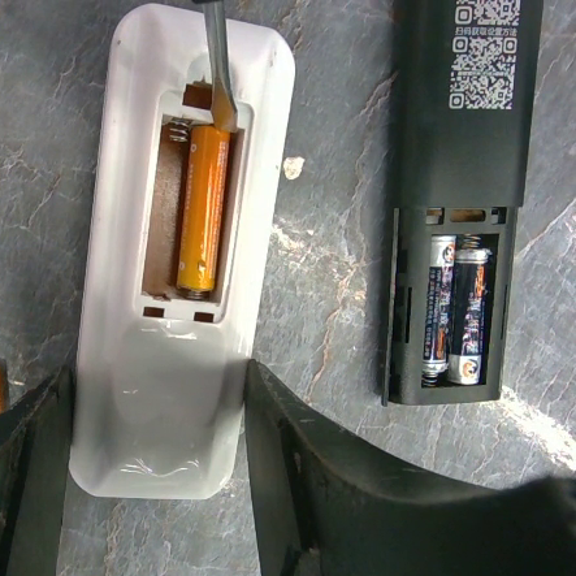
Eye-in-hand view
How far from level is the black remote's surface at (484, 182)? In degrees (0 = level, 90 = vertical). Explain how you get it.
Normal (right, down, forward): [0.26, 0.15, -0.96]
Up: [0.33, 0.10, -0.94]
Result: 5 deg
